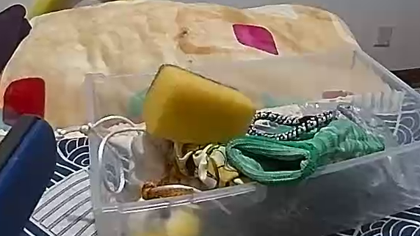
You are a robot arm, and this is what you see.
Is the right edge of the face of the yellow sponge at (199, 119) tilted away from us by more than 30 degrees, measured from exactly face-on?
No

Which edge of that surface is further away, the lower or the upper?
Lower

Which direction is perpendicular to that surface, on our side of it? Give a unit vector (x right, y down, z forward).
(0.35, 0.38, -0.86)

